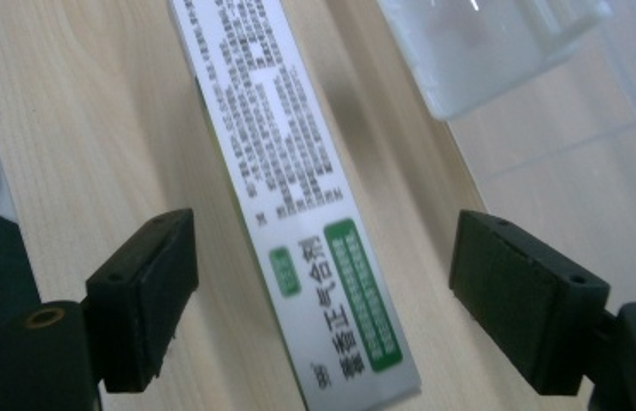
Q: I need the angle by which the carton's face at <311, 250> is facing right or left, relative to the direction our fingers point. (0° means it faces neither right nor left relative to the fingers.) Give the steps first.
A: Normal (right, down, forward): (0.18, -0.12, -0.98)
Fingers: (-0.08, -0.31, 0.95)
Result: 6 deg right
